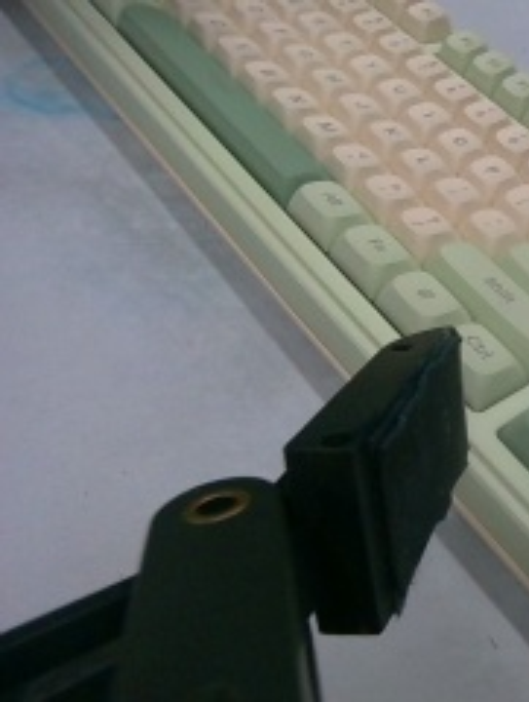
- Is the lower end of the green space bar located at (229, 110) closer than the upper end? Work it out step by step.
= Ends: lower (310, 192); upper (128, 9)
Axis, upper to lower (right, down, forward): x=0.46, y=0.63, z=-0.63
Result: Yes.
